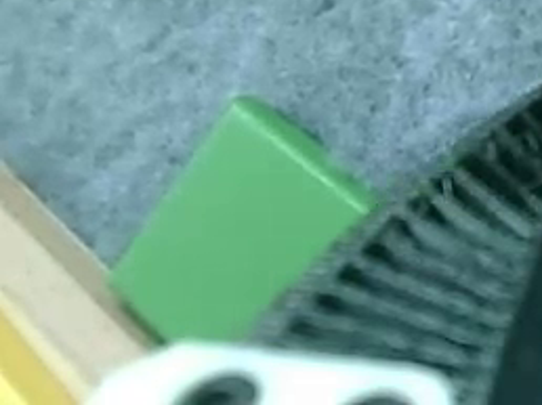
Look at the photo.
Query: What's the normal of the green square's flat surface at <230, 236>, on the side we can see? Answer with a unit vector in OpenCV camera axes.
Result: (-0.57, -0.01, -0.82)
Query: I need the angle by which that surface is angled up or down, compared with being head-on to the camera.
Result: Down by 1 degree.
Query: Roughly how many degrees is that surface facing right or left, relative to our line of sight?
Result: Left by 37 degrees.
